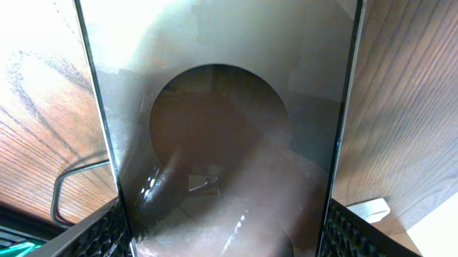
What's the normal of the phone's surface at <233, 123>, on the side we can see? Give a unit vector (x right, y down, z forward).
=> x=-0.03, y=0.33, z=-0.94
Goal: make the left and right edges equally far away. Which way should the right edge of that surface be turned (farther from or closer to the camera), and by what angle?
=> turn it farther from the camera by 1 degree
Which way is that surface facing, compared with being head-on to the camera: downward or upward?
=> down
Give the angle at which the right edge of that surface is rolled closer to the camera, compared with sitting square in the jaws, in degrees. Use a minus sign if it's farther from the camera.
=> 1
